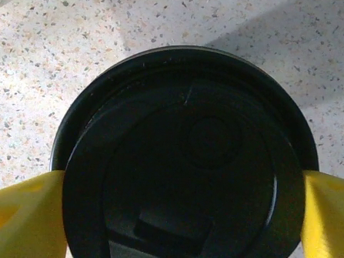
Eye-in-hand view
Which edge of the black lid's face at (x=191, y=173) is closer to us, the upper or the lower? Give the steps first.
Normal (right, down, forward): (-0.01, 0.29, -0.96)
Result: upper
